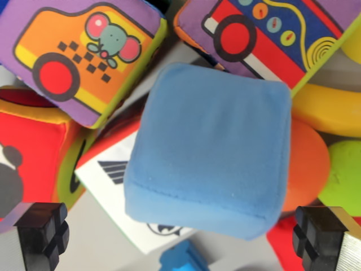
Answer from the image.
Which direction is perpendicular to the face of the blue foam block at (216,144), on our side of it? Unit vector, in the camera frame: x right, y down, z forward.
x=0.03, y=-0.26, z=-0.97
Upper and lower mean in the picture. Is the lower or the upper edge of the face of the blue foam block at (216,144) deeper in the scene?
upper
